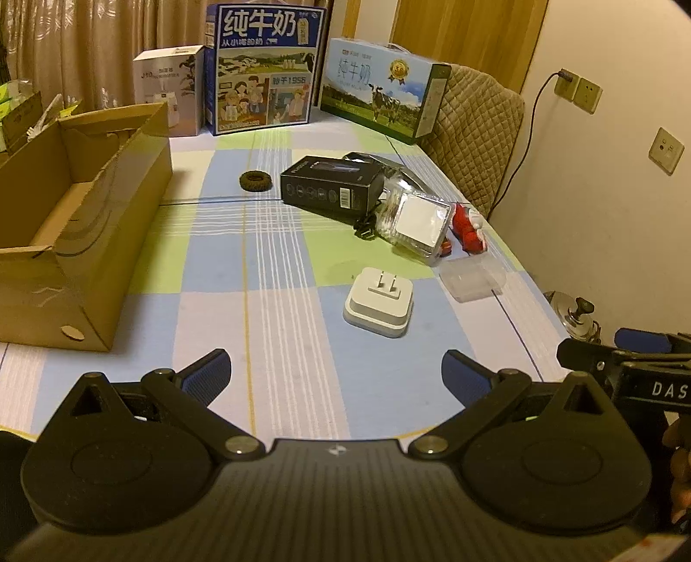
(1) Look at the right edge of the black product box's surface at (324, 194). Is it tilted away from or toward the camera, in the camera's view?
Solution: Toward the camera.
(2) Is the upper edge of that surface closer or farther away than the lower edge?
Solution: Closer.
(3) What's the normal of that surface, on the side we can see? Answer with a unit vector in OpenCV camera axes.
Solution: x=-0.36, y=0.62, z=-0.70
